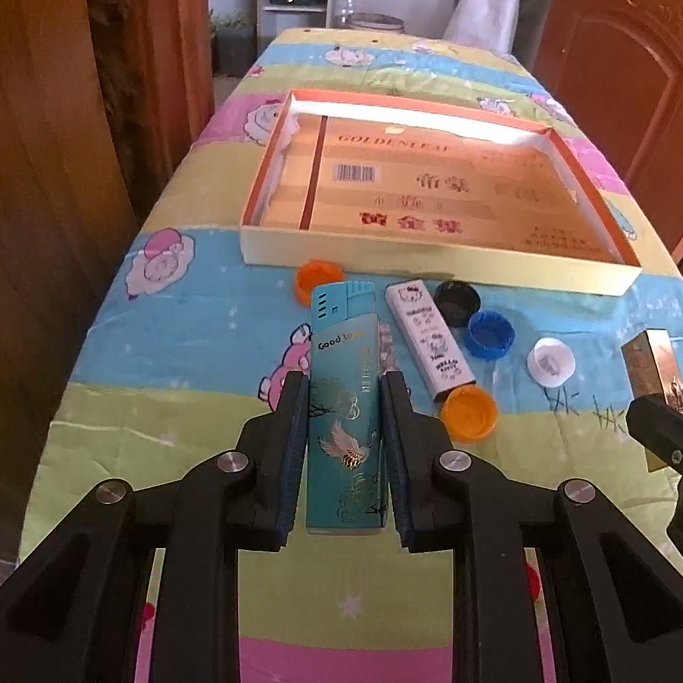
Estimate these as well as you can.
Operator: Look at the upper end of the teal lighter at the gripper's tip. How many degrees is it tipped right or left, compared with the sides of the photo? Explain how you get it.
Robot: Ends: upper (344, 281); lower (347, 534)
Result: 1° left.
